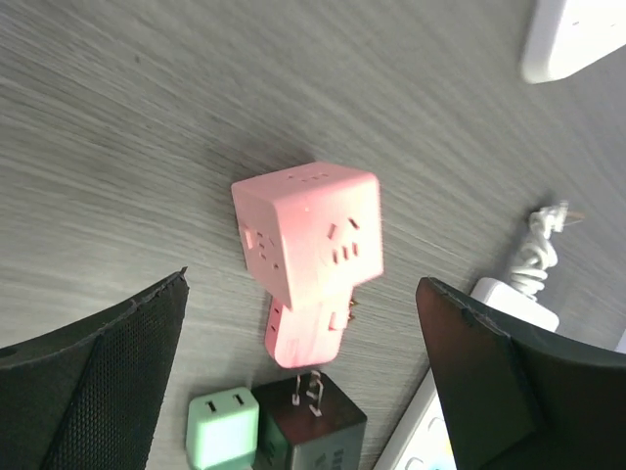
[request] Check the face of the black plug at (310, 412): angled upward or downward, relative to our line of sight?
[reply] up
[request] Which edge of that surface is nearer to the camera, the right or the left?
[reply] left
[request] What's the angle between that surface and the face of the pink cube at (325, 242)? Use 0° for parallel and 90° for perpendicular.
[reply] 89 deg
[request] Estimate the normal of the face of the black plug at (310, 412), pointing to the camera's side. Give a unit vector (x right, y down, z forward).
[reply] (0.12, -0.96, -0.26)
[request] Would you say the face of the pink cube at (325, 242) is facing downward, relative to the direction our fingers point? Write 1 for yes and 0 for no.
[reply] 0
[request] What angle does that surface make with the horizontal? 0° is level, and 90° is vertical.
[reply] 0 deg
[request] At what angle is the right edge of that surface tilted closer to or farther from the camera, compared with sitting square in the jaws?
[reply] 30 deg farther
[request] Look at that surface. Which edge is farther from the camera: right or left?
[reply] right
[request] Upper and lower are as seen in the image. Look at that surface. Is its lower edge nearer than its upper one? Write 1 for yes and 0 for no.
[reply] 0
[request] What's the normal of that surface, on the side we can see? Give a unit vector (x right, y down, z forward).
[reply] (0.51, 0.27, -0.82)
